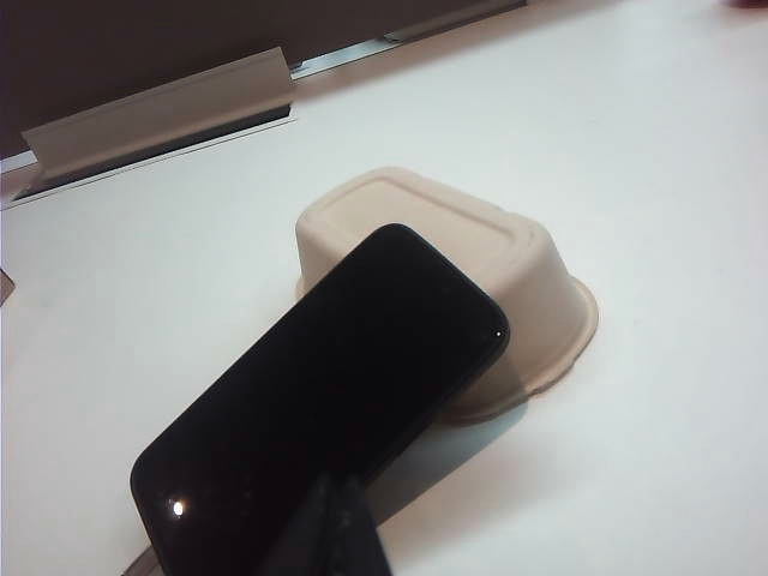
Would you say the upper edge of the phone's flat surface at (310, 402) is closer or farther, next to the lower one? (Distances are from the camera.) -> Farther.
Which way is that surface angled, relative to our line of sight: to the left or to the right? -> Left.
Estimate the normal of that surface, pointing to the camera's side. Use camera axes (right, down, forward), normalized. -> (-0.36, -0.42, -0.83)
